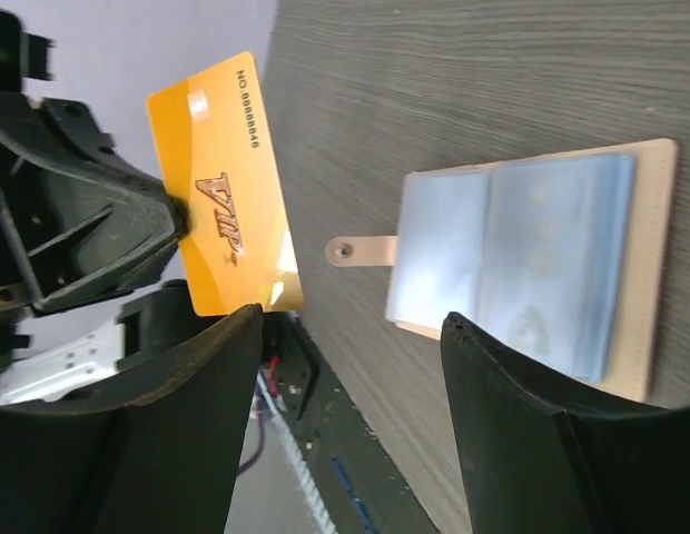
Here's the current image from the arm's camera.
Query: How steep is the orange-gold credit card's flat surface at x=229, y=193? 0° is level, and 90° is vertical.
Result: 34 deg.
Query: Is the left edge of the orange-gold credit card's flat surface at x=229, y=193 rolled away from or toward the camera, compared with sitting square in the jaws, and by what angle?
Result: Away from the camera by 26 deg.
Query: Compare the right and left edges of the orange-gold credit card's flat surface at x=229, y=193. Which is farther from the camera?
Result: The left edge.
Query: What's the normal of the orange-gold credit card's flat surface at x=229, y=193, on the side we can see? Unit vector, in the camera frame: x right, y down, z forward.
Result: [-0.46, 0.18, -0.87]
